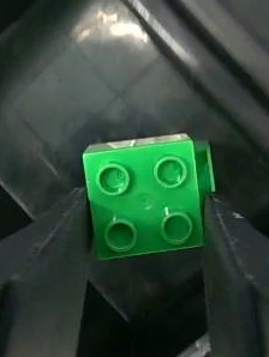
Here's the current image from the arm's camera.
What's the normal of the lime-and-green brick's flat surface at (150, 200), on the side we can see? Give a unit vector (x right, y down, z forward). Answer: x=-0.05, y=0.16, z=-0.99
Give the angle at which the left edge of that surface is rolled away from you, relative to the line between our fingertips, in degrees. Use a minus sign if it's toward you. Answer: -1
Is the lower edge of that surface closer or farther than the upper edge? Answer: farther
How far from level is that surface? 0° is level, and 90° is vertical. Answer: 6 deg
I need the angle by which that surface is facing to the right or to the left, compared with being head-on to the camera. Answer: left by 1 deg
